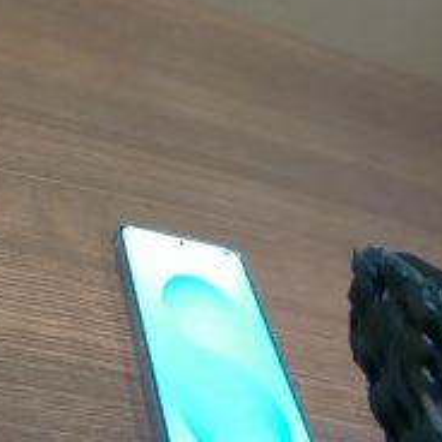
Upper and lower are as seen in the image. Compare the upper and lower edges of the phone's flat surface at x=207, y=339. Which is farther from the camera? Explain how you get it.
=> Normal (right, down, forward): x=0.46, y=-0.68, z=-0.58
Result: Upper.
